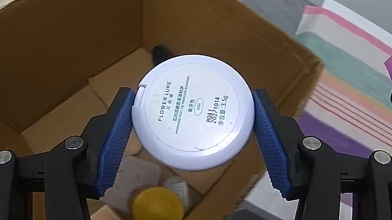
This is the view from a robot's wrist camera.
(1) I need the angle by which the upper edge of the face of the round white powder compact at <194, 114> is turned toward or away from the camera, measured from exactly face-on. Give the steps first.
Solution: Normal (right, down, forward): x=0.01, y=-0.27, z=-0.96
Result: away by 15°
